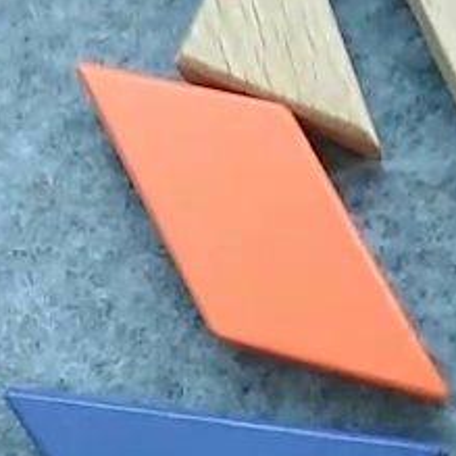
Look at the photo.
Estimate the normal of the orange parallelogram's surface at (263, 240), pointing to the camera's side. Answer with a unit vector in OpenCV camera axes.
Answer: (-0.23, -0.29, -0.93)
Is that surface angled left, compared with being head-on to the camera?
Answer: yes
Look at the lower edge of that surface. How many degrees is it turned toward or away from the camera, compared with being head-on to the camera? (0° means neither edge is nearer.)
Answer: toward the camera by 16 deg
